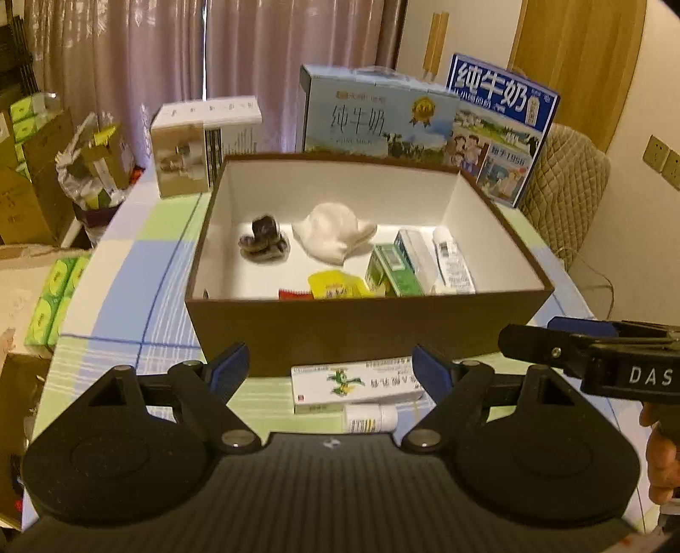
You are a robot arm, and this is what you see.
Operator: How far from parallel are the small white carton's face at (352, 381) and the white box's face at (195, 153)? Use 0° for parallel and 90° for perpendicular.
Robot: 90°
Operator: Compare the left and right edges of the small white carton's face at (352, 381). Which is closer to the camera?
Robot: left
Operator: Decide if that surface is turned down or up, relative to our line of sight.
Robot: up
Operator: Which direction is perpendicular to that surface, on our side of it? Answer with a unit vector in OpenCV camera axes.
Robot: x=0.13, y=-0.68, z=-0.72
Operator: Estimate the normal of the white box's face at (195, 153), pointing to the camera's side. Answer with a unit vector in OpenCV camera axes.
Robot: x=0.30, y=0.72, z=-0.63
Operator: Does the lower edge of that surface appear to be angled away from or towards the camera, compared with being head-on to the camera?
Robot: away
